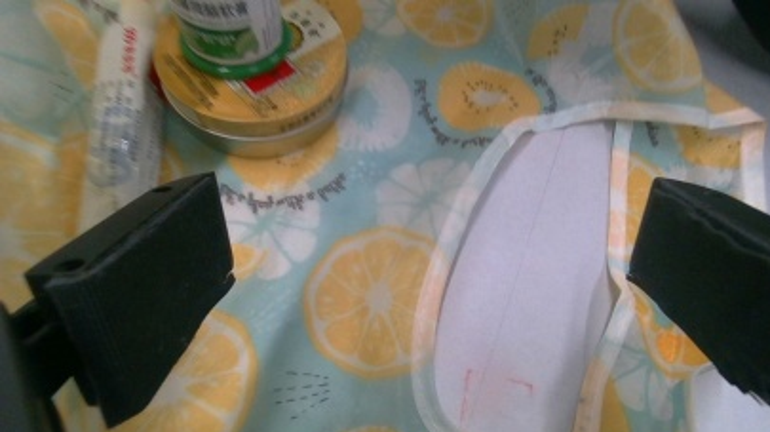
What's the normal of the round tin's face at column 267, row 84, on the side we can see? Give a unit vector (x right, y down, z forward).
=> [0.10, -0.43, -0.90]
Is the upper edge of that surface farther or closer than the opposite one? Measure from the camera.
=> farther
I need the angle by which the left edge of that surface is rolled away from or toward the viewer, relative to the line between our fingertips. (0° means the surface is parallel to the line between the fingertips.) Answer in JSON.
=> {"direction": "toward", "degrees": 8}
